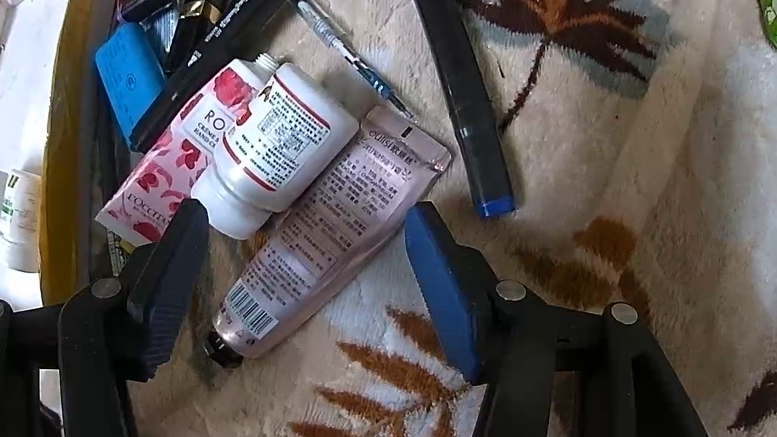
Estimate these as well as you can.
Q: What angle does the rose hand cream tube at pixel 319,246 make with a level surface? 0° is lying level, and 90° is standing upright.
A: 9°
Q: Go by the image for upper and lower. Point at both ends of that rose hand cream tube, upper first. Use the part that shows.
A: 420,126 and 211,358
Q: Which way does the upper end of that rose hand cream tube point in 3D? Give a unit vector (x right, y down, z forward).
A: (0.64, -0.77, 0.07)
